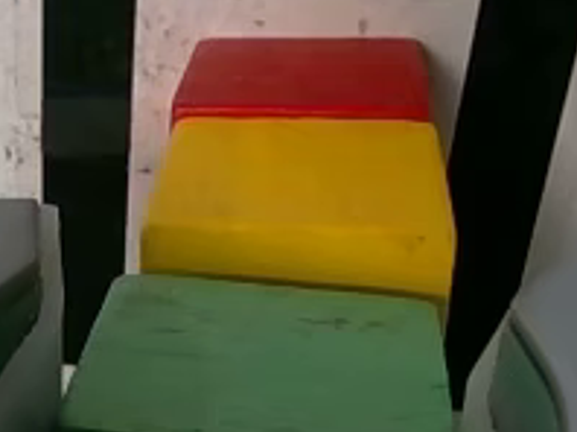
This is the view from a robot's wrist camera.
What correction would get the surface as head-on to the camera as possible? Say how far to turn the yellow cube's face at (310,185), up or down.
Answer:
turn it 64 degrees down
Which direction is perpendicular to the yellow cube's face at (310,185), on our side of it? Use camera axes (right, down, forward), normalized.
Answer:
x=0.04, y=-0.89, z=-0.46
